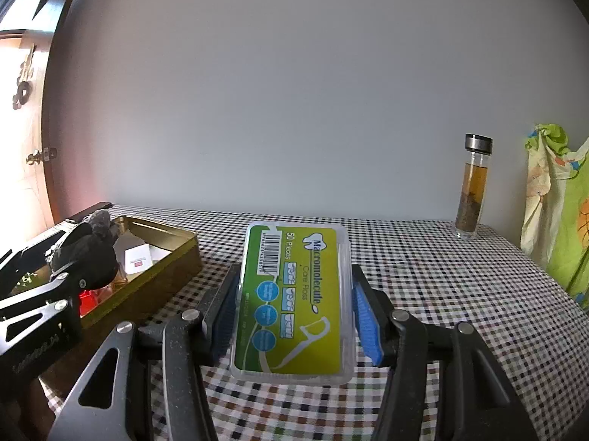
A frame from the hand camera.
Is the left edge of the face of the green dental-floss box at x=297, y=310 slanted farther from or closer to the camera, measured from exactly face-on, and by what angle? 1 degree closer
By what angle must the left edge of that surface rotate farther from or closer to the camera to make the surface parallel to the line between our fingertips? 0 degrees
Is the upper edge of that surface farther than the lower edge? Yes
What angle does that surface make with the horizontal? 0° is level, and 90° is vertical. 36 degrees
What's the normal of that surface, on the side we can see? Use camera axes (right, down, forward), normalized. x=0.01, y=-0.54, z=-0.84
